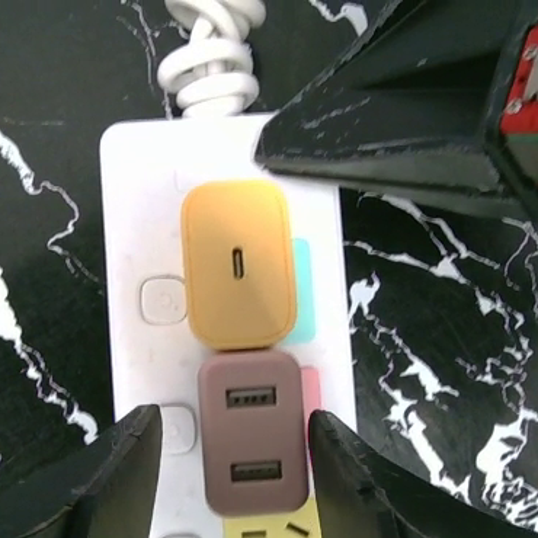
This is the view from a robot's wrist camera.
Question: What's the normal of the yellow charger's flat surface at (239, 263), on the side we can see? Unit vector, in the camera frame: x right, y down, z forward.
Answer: (0.06, -0.21, -0.98)

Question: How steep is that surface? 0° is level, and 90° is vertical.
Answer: 1°

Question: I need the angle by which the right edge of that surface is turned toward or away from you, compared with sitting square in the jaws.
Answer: 0°

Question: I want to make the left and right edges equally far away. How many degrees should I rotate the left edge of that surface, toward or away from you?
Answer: 0°

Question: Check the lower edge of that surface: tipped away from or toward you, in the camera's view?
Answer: toward

